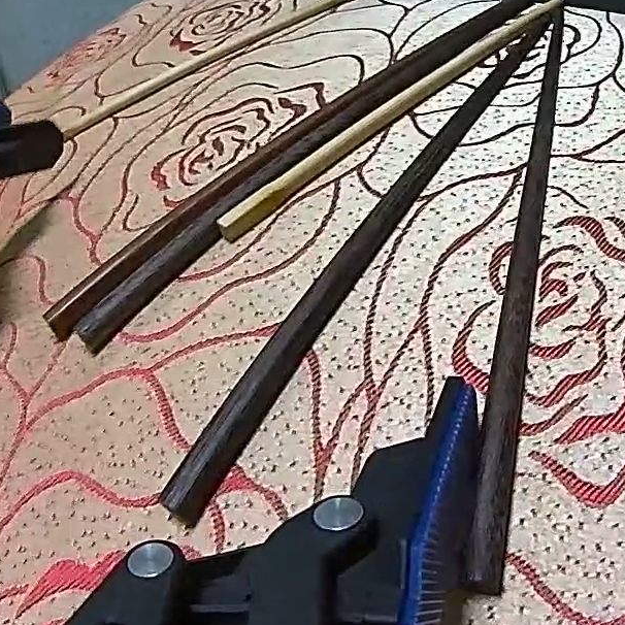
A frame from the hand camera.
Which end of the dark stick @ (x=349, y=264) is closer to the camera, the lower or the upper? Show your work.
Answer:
Ends: upper (x=545, y=24); lower (x=176, y=518)
Axis, lower to upper (right, down, forward): (0.53, -0.71, 0.46)
Result: Lower.
